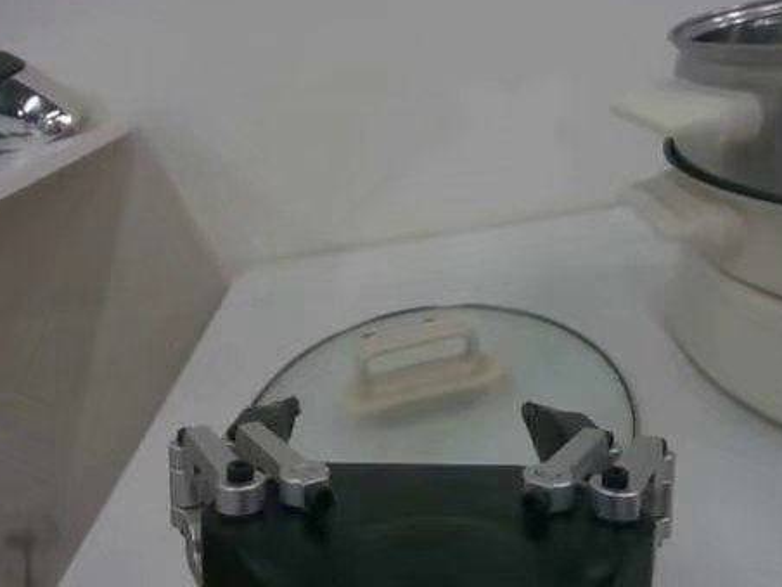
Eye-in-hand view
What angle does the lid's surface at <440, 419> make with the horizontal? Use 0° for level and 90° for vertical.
2 degrees.
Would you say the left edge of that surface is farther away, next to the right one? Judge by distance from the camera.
Yes.
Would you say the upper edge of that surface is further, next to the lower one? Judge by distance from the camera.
Yes.
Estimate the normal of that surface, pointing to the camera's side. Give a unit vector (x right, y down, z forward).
[-0.17, -0.84, -0.51]
